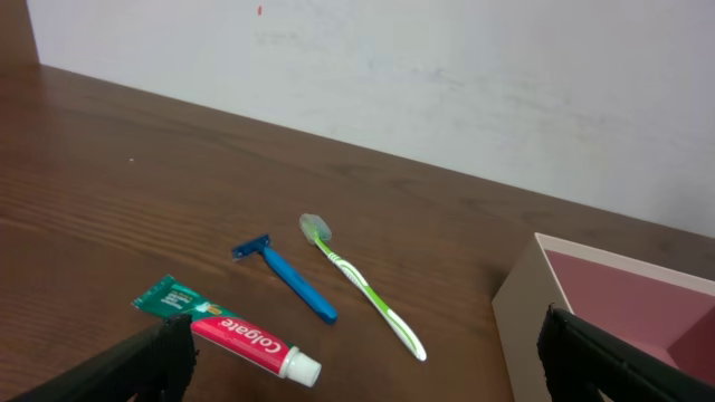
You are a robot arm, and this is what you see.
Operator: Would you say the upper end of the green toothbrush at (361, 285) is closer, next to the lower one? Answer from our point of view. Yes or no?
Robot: no
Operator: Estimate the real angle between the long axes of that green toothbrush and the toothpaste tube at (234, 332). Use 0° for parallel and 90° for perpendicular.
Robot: 26 deg
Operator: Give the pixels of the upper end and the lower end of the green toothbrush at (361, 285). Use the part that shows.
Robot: (300, 217) and (427, 357)
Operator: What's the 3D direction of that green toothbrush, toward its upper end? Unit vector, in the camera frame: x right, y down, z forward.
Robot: x=-0.60, y=-0.54, z=0.59
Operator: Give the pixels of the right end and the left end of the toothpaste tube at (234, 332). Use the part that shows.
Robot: (316, 379) and (148, 283)
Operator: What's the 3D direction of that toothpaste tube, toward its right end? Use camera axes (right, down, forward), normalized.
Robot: x=0.89, y=0.34, z=-0.30
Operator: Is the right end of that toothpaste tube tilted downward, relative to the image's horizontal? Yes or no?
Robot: yes
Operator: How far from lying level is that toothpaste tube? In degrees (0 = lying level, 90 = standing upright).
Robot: 4 deg
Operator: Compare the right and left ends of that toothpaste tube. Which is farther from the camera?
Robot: left
